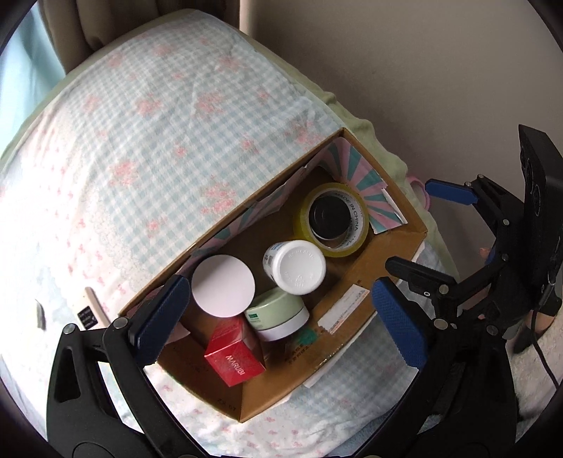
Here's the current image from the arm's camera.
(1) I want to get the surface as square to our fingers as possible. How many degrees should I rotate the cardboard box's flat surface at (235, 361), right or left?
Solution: Turn it 11° left.
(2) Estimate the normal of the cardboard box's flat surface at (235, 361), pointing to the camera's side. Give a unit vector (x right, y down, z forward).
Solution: x=0.19, y=-0.10, z=-0.98
